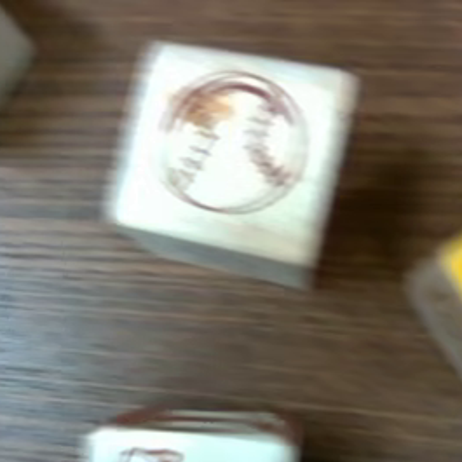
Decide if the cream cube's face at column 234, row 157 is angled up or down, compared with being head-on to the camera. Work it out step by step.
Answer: Normal (right, down, forward): x=-0.14, y=-0.19, z=-0.97
Result: Up.
